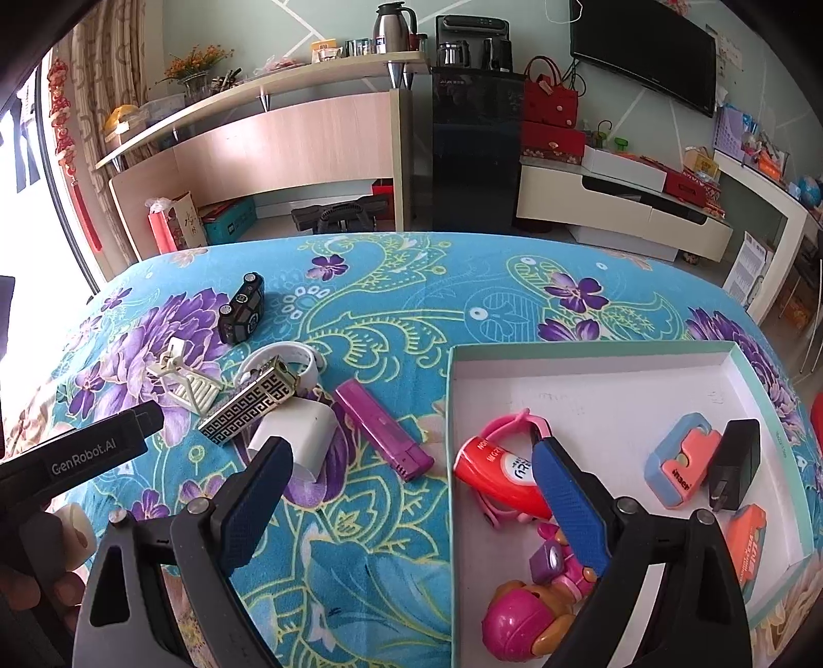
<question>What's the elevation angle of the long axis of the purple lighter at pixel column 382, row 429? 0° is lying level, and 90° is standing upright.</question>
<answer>4 deg</answer>
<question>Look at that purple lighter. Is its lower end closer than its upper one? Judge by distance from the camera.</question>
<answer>Yes</answer>
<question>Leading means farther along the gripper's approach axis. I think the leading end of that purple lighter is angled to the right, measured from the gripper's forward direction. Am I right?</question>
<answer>No</answer>
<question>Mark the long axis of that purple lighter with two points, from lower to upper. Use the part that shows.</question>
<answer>column 423, row 475 and column 341, row 383</answer>
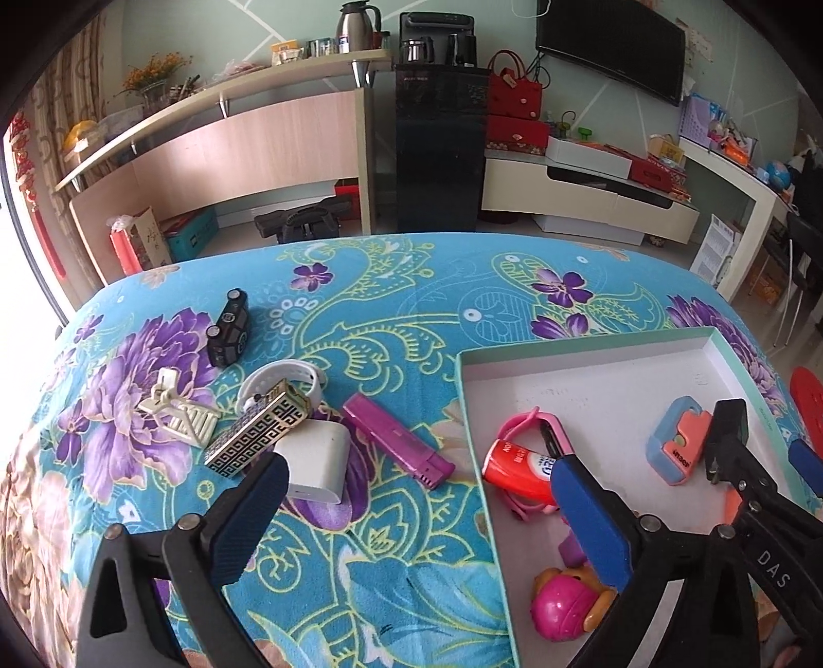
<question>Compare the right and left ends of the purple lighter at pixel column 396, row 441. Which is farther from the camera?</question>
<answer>The left end</answer>
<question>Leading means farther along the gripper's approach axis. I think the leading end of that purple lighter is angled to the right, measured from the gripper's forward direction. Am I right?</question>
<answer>No</answer>
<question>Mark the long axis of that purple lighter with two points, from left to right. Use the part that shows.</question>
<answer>column 349, row 397 and column 444, row 483</answer>
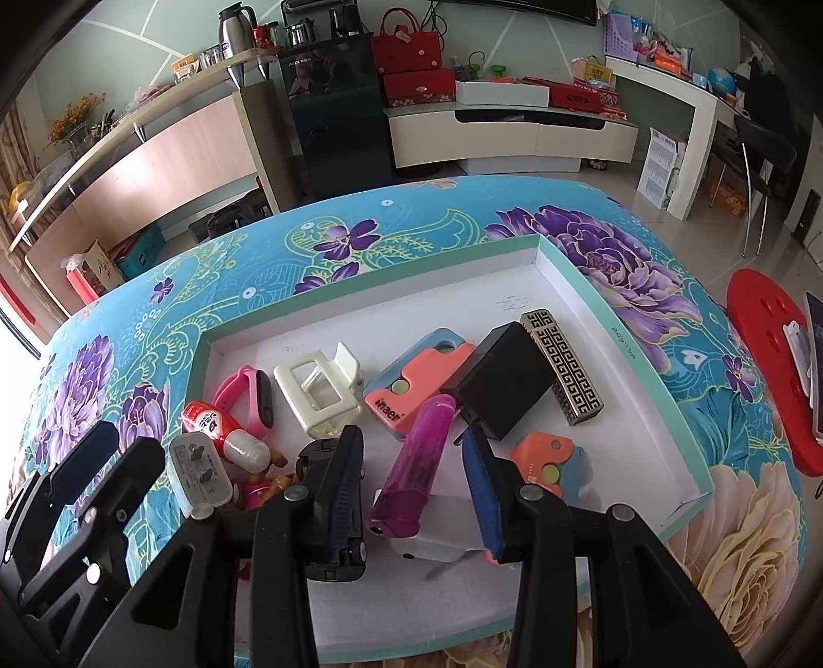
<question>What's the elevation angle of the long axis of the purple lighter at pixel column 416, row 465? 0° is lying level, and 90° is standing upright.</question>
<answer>27 deg</answer>
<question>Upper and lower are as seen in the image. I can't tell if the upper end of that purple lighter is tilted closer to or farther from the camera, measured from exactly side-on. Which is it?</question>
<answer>Farther from the camera</answer>
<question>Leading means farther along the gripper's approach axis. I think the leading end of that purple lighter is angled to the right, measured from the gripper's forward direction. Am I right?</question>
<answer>Yes</answer>
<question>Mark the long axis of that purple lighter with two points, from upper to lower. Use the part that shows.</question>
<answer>column 442, row 392 and column 389, row 538</answer>
